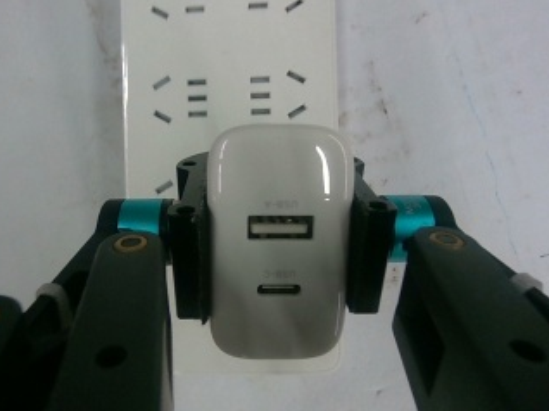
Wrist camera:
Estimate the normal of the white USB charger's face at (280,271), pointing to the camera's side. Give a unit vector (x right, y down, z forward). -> x=0.04, y=0.13, z=-0.99
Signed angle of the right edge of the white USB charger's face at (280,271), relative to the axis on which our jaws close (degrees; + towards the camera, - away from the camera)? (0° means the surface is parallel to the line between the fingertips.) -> 4
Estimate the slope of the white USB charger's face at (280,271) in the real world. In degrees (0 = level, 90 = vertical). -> 6°
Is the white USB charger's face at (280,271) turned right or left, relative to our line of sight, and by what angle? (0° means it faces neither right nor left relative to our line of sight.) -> 3° right
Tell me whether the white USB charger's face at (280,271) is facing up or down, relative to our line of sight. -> Down
